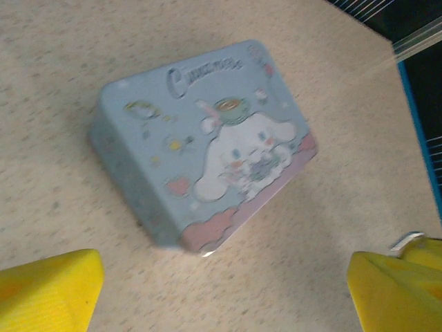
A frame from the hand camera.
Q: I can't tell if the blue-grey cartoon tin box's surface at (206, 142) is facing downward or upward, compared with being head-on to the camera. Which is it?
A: upward
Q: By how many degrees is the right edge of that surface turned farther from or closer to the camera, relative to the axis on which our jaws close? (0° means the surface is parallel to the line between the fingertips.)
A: farther from the camera by 34°
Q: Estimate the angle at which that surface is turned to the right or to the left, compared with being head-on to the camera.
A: to the right by 31°
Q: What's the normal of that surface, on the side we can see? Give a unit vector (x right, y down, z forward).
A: x=0.54, y=-0.23, z=-0.81
